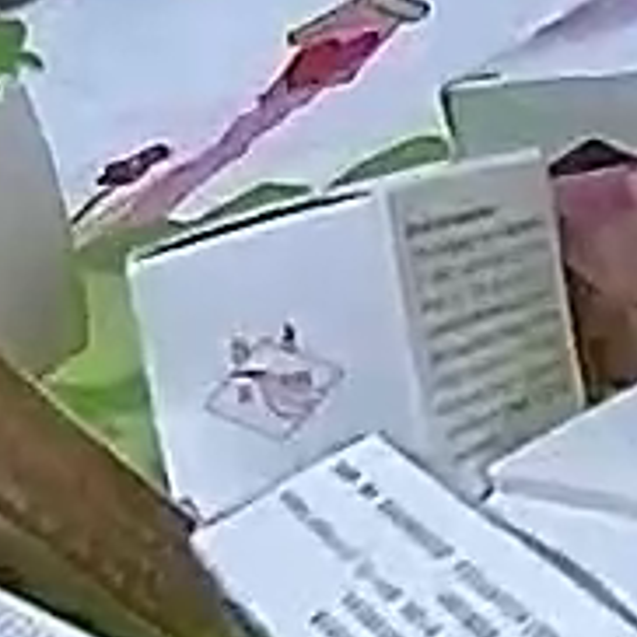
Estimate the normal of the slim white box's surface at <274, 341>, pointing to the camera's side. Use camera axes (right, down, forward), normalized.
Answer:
[-0.46, -0.11, -0.88]
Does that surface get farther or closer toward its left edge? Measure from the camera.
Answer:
farther
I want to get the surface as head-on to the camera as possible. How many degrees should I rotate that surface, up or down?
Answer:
turn it down by 6°
